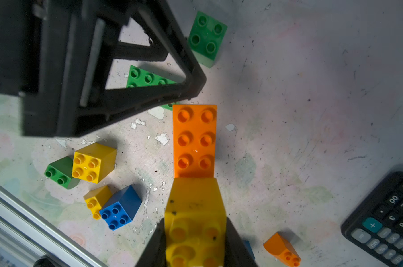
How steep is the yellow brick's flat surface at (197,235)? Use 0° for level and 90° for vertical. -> 10°.
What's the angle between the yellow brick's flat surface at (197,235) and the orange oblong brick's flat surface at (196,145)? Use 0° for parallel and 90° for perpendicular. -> 5°.
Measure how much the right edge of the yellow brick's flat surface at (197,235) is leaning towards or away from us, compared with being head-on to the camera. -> Away by 6°.
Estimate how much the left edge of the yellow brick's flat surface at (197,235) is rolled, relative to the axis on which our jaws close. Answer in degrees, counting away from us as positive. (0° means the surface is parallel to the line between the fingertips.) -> -3
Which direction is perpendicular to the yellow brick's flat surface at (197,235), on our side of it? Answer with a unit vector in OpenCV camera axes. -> (0.12, 0.05, -0.99)
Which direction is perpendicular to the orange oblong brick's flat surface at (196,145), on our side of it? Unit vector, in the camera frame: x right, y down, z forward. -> (0.11, 0.14, -0.98)
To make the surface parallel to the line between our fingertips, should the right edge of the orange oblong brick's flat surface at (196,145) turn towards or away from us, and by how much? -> Turn it towards us by 3°.
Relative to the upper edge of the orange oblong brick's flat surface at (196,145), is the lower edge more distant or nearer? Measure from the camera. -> More distant.
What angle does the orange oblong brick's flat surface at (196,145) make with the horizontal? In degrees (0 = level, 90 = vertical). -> 5°.
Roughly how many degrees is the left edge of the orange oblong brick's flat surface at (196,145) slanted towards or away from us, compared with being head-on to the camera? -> Towards by 4°.
